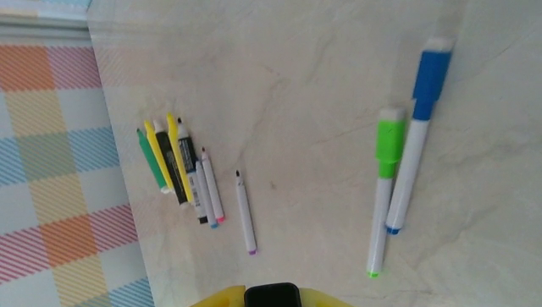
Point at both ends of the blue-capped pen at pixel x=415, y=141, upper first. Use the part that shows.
x=439, y=37 and x=392, y=234
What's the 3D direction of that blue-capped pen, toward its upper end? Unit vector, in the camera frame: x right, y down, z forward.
x=0.04, y=-0.93, z=-0.36
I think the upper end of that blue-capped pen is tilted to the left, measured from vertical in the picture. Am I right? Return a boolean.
false
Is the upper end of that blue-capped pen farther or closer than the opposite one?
closer
